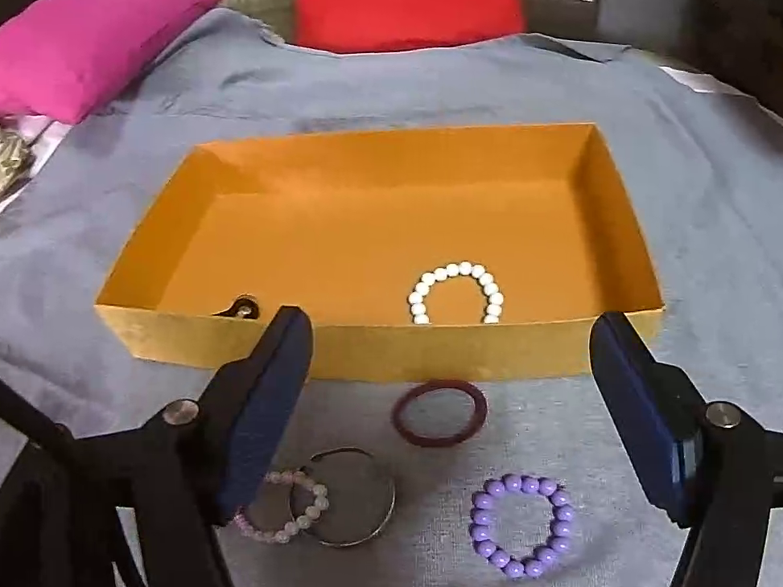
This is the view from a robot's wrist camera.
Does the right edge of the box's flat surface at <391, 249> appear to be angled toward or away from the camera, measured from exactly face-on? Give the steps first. Normal (right, down, forward): (-0.15, -0.65, -0.75)
Result: toward
